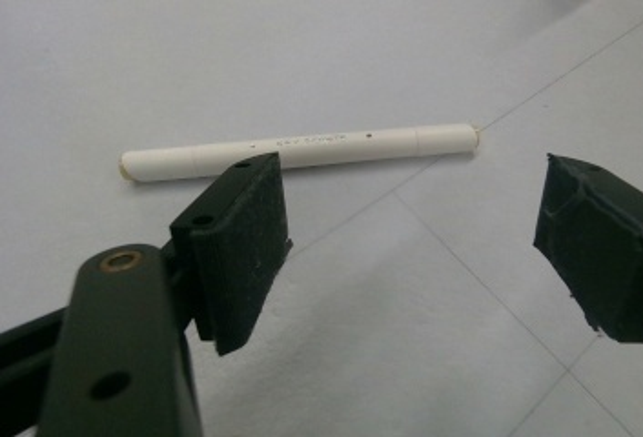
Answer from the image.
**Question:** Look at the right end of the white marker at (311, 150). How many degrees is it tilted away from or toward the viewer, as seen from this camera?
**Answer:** toward by 3 deg

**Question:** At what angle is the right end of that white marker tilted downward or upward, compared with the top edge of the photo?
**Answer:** up by 4 deg

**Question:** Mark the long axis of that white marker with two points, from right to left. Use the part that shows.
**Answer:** (478, 137) and (119, 165)

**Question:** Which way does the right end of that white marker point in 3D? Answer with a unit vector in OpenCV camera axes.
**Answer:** x=0.99, y=-0.10, z=-0.03

